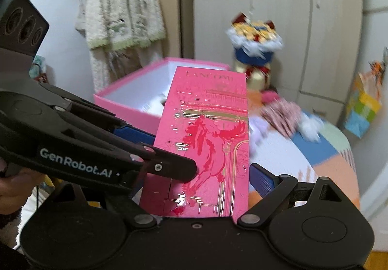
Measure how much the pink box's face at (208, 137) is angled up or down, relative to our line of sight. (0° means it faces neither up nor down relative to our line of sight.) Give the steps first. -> Normal (right, down, forward): x=-0.04, y=-0.55, z=-0.83
Result: 33° up.
